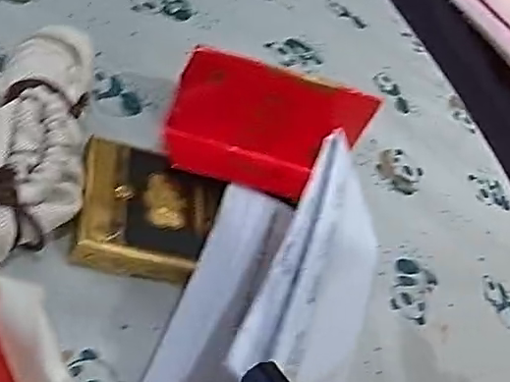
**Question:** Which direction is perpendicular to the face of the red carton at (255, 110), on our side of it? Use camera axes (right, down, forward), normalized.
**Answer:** [0.06, 0.70, -0.71]

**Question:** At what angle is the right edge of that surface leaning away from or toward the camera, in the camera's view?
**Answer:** 6° away from the camera.

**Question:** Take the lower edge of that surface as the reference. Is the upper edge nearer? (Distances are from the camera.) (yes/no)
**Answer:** Yes.

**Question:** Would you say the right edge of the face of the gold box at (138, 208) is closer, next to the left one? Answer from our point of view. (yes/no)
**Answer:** No.

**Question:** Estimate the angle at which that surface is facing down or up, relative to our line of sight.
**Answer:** 38° up.

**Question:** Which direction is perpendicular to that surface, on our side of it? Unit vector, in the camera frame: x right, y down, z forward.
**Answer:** [0.42, -0.62, -0.67]

